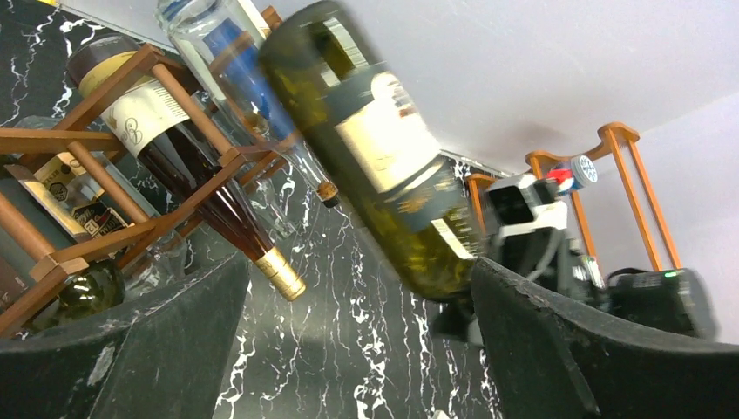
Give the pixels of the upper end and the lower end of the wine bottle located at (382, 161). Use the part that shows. (294, 14) and (463, 298)
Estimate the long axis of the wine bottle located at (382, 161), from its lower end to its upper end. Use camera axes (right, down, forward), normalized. [-0.52, -0.84, -0.18]
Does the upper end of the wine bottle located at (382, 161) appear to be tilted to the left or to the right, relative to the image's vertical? To the left.
